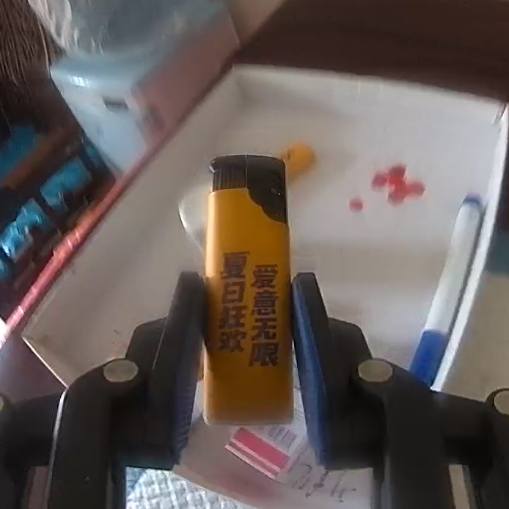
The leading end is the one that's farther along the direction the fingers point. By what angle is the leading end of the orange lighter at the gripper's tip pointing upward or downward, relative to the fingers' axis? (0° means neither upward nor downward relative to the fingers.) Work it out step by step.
Ends: upper 250,155; lower 243,425
Axis, lower to upper (right, down, forward): x=0.02, y=-0.93, z=0.37
Fingers: x=-0.01, y=-0.44, z=0.90
Result: 42° up.
